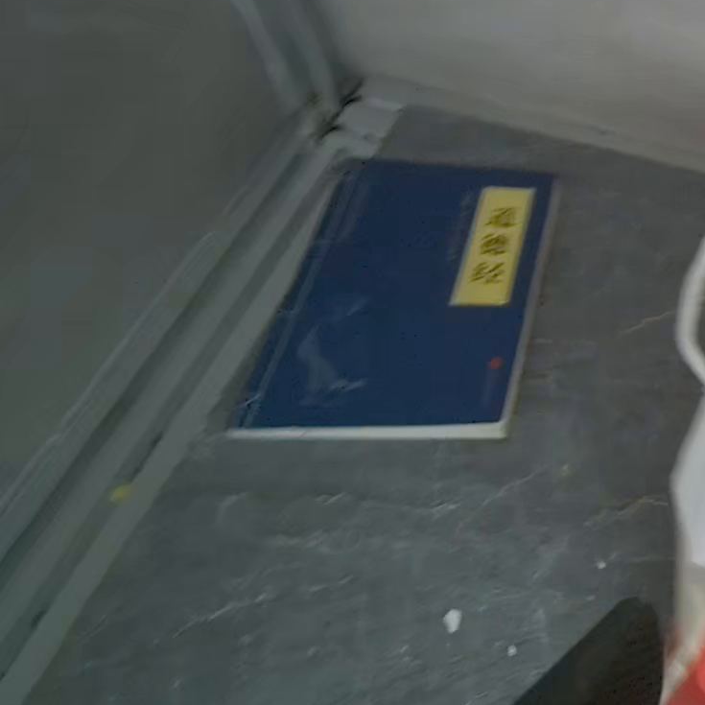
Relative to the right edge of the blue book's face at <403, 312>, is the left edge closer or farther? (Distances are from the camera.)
farther
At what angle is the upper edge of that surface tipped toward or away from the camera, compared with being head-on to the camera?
away by 33°
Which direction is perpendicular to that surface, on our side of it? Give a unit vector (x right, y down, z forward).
x=-0.31, y=-0.49, z=-0.82
